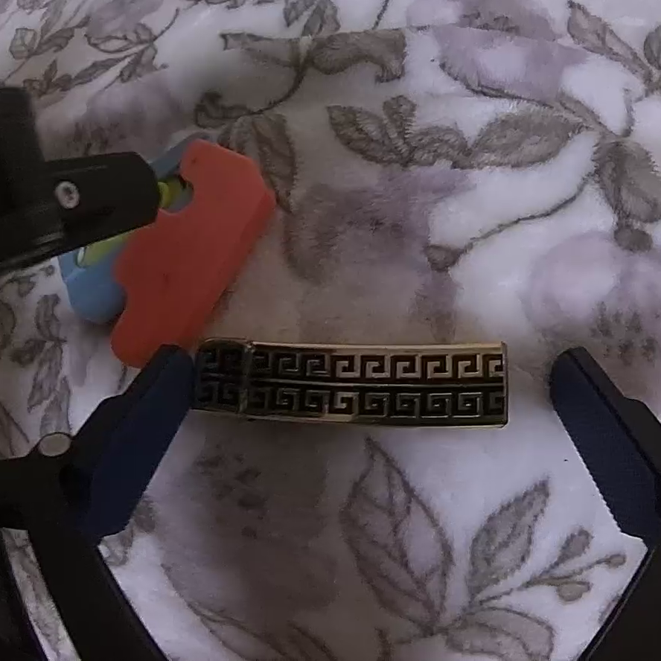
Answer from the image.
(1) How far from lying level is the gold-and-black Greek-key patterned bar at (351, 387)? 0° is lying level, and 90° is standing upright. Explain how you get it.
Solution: Ends: left (193, 377); right (508, 382)
Axis, right to left (right, down, forward): (-0.98, 0.00, 0.21)
Up: (-0.22, -0.20, -0.96)
Result: 1°
